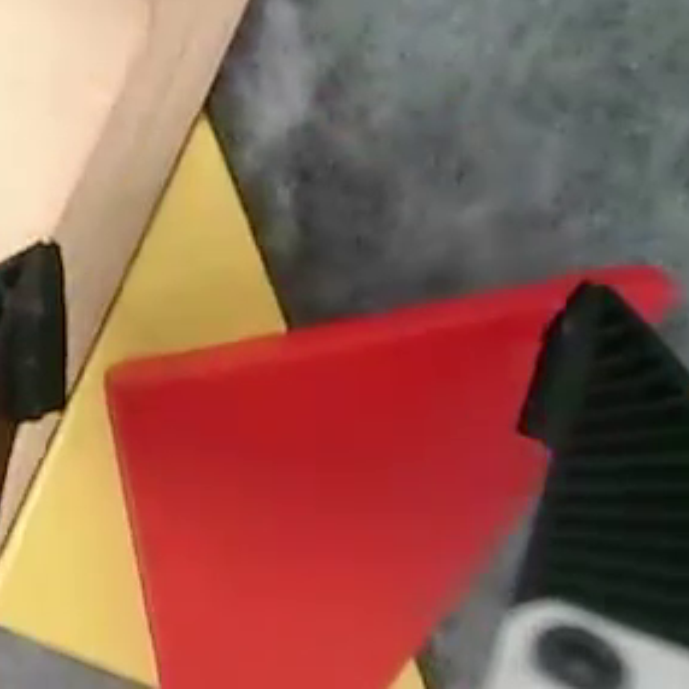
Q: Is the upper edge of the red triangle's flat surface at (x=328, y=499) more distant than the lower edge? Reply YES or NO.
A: NO
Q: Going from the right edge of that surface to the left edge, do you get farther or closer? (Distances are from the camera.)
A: closer
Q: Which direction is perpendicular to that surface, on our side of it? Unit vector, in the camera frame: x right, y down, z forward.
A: [0.20, 0.34, -0.92]
